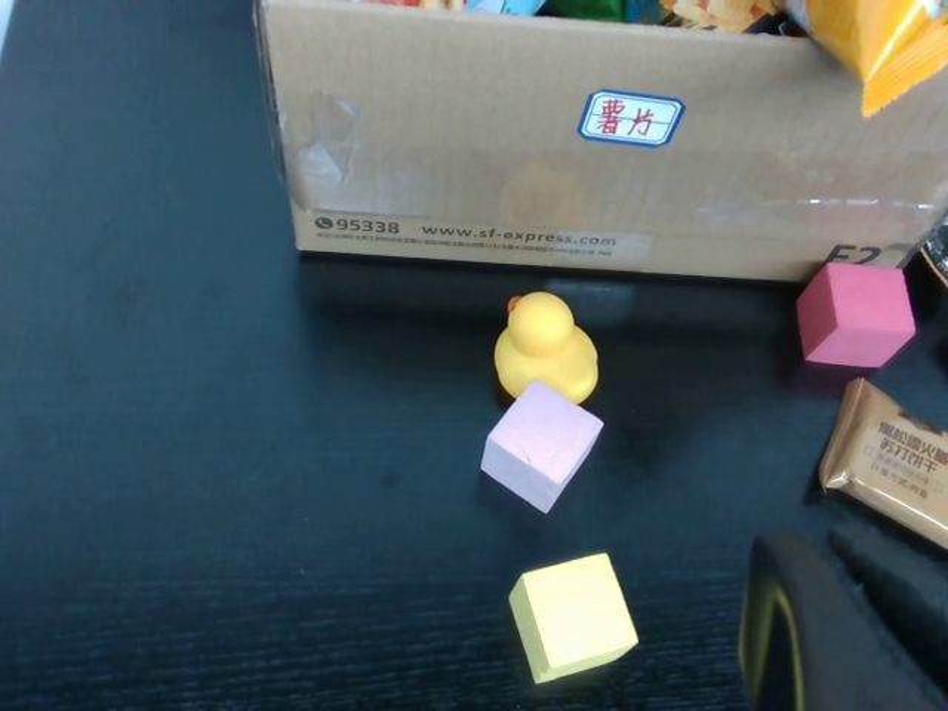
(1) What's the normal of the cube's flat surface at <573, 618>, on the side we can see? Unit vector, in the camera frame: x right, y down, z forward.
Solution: x=0.14, y=-0.48, z=-0.87
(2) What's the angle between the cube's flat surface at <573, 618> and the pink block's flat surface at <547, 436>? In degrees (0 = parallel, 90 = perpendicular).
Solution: 3°
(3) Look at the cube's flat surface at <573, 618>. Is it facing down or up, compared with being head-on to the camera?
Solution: Up
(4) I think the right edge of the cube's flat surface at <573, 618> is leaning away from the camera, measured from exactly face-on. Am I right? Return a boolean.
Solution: True
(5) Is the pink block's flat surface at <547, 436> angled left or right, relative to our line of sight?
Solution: Right
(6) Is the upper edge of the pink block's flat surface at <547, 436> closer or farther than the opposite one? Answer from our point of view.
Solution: Farther
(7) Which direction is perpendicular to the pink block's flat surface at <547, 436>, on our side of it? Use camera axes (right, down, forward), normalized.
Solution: x=0.09, y=-0.50, z=-0.86
